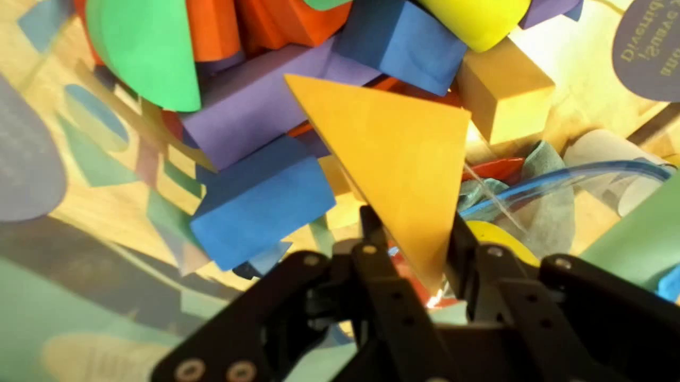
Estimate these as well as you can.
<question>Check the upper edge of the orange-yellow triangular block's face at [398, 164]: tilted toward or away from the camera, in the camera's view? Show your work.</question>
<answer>Normal (right, down, forward): x=0.07, y=-0.23, z=-0.97
Result: away from the camera</answer>
